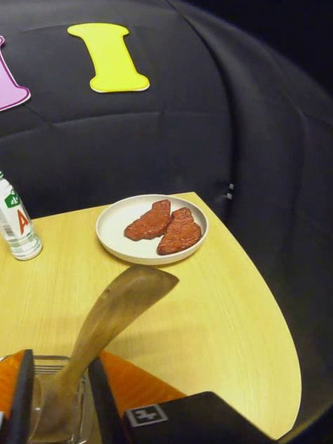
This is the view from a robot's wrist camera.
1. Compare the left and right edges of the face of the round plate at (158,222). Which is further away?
Left.
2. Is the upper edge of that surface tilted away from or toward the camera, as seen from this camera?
Away.
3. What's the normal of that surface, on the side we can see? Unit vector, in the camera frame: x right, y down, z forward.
(-0.07, -0.80, -0.60)
